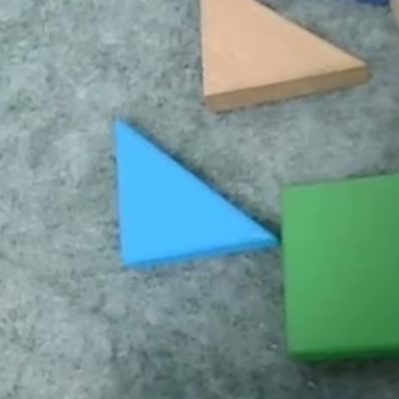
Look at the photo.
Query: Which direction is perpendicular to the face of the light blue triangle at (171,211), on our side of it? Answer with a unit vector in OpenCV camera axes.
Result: x=-0.17, y=-0.36, z=-0.92
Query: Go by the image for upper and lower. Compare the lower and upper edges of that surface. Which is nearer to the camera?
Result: The lower edge.
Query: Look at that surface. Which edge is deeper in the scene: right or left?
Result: The left edge.
